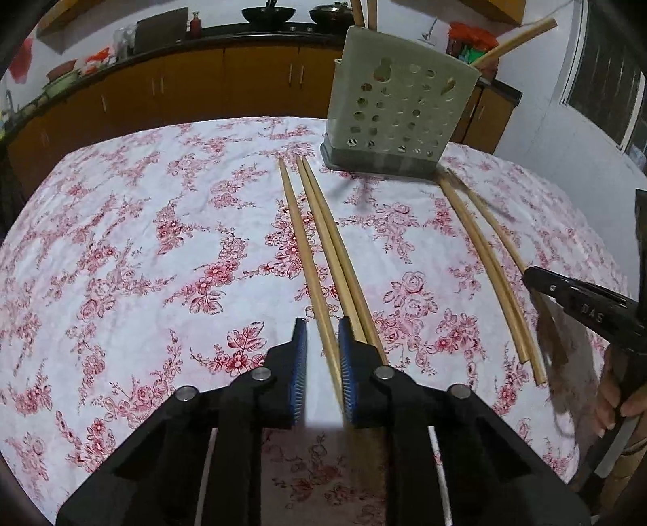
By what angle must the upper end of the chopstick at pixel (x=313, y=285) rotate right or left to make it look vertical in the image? Turn it right by 15°.
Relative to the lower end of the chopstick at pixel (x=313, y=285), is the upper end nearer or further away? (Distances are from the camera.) Further away.
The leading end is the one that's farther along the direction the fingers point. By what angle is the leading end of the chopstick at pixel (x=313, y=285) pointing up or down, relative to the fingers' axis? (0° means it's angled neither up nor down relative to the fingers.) Up by 38°.
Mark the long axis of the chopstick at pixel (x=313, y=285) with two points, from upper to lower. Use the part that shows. (x=281, y=157) and (x=347, y=410)
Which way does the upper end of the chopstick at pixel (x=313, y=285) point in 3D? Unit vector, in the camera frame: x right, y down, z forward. [-0.24, -0.78, 0.57]
